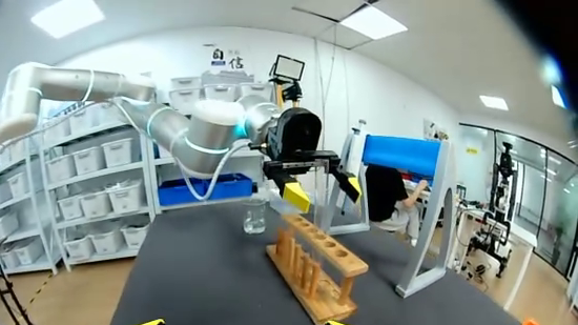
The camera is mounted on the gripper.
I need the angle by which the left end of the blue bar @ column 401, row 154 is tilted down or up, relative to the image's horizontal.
10 deg up
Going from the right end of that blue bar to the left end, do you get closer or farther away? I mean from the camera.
farther away
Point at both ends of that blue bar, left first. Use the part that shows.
column 363, row 148 and column 439, row 162
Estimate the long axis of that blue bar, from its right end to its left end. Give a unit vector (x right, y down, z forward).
[-0.39, -0.07, 0.92]
